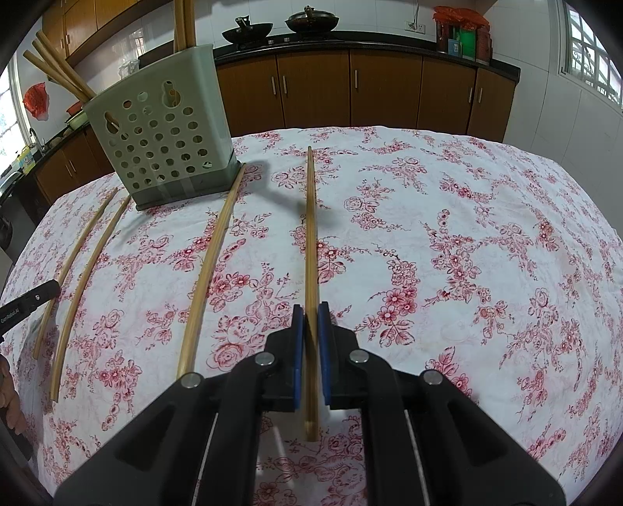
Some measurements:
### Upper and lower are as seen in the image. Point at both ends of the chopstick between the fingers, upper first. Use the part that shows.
(310, 146) and (311, 441)

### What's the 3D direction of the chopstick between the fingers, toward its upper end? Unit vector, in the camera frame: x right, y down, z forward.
(0.00, -0.76, 0.65)

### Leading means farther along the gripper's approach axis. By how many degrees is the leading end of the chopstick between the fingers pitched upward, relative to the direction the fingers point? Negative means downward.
35

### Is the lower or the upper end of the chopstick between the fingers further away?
Upper.

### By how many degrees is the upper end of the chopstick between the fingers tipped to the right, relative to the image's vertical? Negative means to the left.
0

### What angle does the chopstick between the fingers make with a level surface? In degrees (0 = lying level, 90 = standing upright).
0 degrees.

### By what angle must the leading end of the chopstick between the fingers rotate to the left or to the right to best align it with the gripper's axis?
0 degrees.

